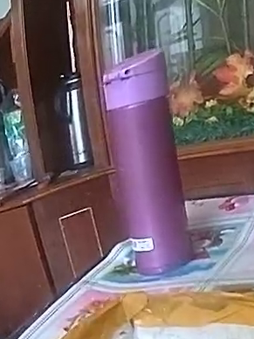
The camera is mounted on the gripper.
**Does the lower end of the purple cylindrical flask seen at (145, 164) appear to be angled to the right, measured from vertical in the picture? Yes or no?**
Yes

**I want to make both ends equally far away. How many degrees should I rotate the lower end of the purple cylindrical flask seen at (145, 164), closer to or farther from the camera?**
Turn it closer to the camera by 7 deg

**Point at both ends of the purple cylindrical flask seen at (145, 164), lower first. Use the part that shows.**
(166, 273) and (132, 54)

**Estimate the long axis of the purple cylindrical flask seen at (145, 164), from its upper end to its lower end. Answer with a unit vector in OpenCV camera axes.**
x=0.22, y=0.97, z=0.12

